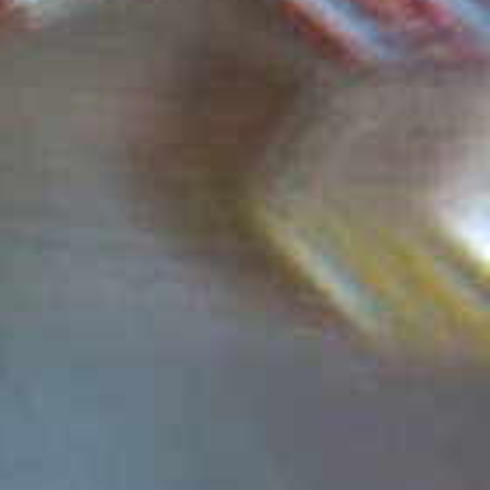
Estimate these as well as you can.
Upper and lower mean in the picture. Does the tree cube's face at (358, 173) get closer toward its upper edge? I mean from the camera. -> no
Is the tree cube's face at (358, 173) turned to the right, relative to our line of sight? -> no
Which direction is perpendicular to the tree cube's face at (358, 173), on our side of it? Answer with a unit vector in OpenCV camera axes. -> x=-0.52, y=-0.66, z=-0.54
